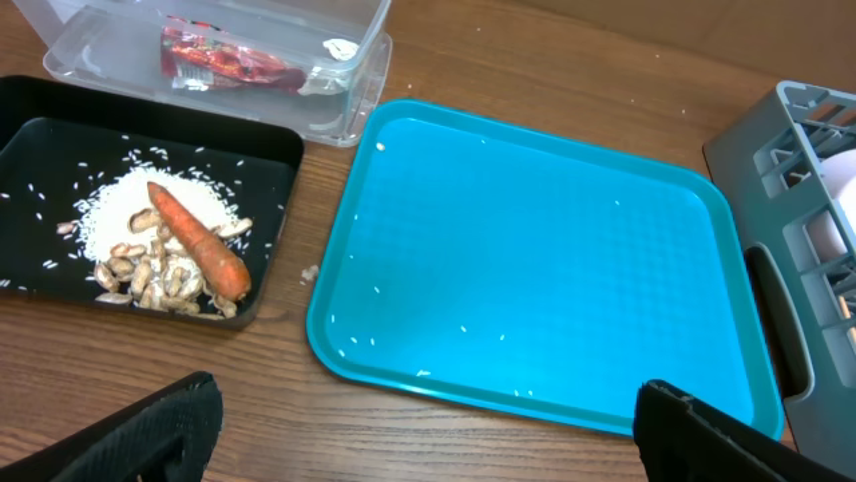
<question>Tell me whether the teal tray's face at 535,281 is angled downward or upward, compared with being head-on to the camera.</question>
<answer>Up</answer>
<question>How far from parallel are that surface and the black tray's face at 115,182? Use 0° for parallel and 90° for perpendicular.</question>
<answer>1 deg</answer>
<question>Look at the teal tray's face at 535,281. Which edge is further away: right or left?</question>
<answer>Right</answer>
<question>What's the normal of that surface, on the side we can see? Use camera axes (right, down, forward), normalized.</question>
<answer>x=0.18, y=-0.48, z=-0.86</answer>
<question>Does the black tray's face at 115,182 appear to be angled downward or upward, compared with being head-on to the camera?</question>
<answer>Up</answer>
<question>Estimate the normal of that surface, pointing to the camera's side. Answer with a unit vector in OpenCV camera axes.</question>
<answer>x=0.17, y=-0.49, z=-0.85</answer>
